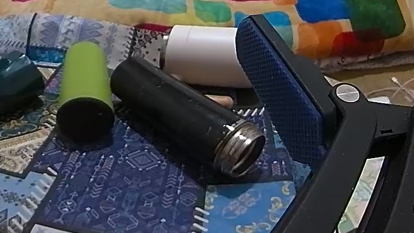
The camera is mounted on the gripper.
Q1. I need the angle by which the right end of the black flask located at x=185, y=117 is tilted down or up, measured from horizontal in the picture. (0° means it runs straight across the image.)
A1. 36° down

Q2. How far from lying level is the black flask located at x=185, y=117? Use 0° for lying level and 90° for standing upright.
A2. 3°

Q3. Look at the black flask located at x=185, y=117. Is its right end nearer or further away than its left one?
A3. nearer

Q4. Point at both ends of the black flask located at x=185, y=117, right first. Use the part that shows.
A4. x=254, y=164 and x=117, y=66

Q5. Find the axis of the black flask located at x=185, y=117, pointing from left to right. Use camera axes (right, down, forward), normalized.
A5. (0.71, 0.51, -0.49)

